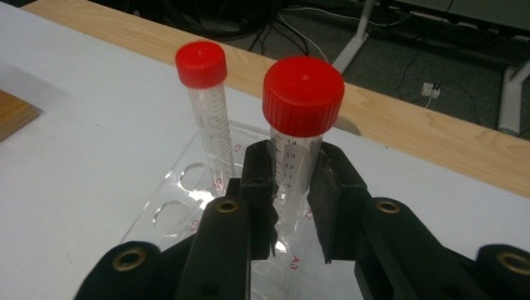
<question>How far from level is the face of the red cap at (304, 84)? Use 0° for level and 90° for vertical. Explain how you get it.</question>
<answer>Normal (right, down, forward): [0.00, -0.52, -0.85]
Up: [0.01, -0.62, -0.79]
Result: 7°.</answer>
